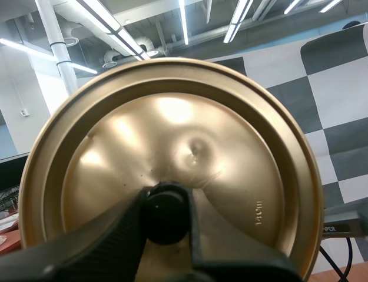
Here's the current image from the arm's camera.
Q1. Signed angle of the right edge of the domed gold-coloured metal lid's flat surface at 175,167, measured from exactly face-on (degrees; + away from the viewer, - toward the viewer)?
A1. -5

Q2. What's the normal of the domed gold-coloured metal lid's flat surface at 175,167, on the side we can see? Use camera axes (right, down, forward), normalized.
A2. x=-0.04, y=-0.08, z=-1.00

